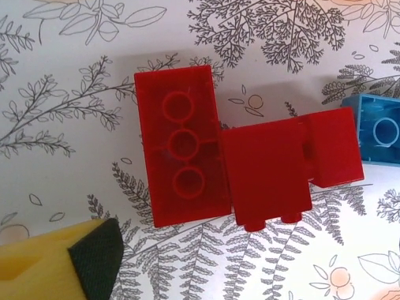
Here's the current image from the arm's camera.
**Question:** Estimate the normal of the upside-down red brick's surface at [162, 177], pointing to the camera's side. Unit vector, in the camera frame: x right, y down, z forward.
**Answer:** (-0.03, 0.02, -1.00)

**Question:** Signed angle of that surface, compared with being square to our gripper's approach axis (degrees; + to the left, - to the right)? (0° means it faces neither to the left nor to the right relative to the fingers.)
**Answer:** -10

